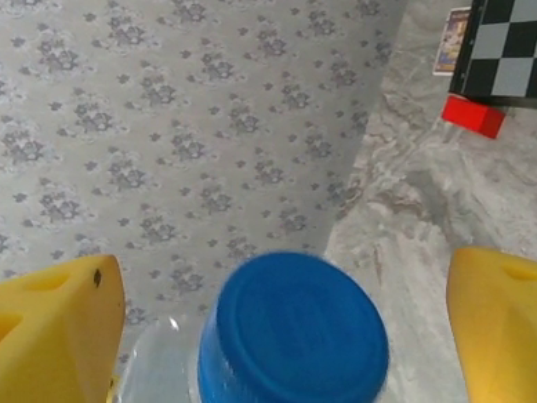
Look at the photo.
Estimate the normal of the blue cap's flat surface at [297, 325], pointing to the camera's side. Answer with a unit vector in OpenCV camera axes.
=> x=0.04, y=-0.68, z=-0.73
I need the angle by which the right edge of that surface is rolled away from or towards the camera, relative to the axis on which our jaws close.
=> 4 deg away.
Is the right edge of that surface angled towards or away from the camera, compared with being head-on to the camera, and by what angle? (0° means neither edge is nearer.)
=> 5 deg away.
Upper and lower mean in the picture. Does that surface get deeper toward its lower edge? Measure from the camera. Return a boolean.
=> False
